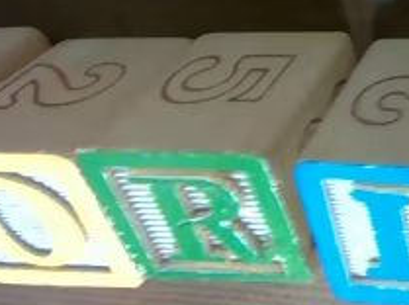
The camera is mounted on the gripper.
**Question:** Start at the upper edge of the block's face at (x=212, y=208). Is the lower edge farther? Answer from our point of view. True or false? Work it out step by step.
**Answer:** Normal (right, down, forward): x=-0.48, y=0.66, z=-0.58
Result: True.

